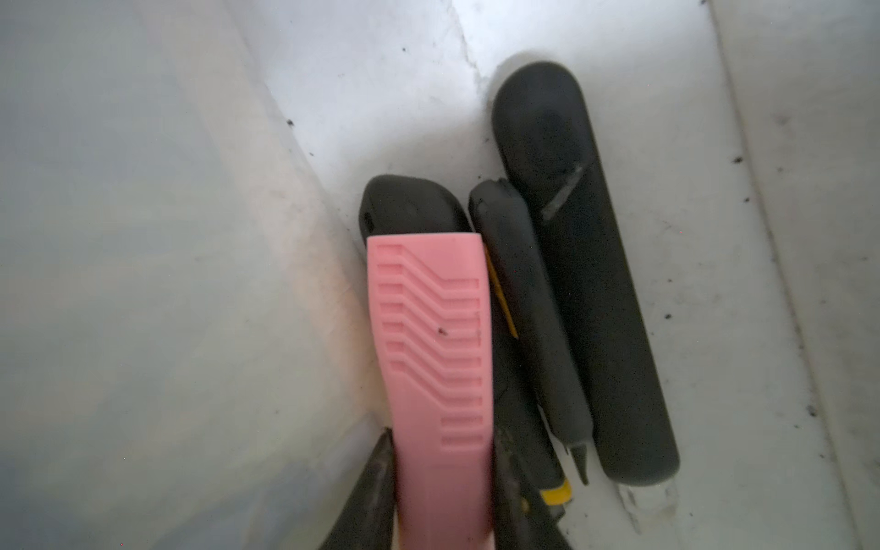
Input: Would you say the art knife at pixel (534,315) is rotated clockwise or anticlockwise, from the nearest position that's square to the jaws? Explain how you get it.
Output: Ends: upper (491,178); lower (588,483)
Axis, lower to upper (right, down, forward): (-0.34, -0.94, -0.09)
Fingers: (-0.01, -0.47, 0.88)
Result: Anticlockwise
